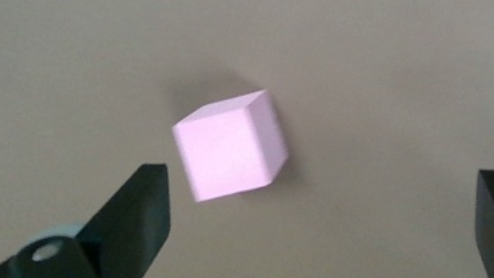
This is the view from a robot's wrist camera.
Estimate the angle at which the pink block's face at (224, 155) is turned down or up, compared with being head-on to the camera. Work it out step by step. Normal (right, down, forward): (-0.27, 0.30, -0.91)
Result: down by 20 degrees
